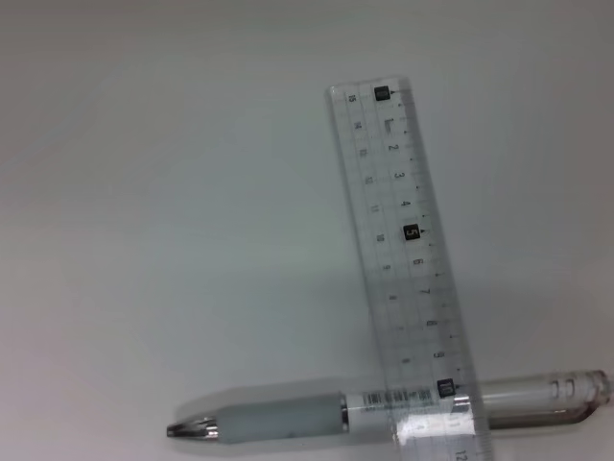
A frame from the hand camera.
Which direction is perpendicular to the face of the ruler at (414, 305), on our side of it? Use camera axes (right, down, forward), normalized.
x=0.00, y=-0.23, z=-0.97

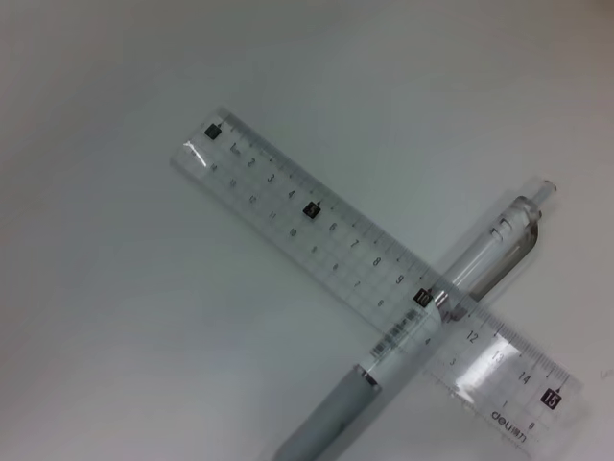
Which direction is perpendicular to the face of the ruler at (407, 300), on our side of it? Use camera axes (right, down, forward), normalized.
x=-0.10, y=-0.30, z=-0.95

